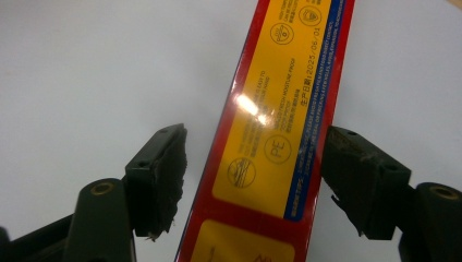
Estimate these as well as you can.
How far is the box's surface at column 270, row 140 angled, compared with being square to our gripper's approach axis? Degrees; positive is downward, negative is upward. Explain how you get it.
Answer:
Normal (right, down, forward): (0.03, -0.25, -0.97)
Fingers: (-0.01, -0.31, 0.95)
Result: -33
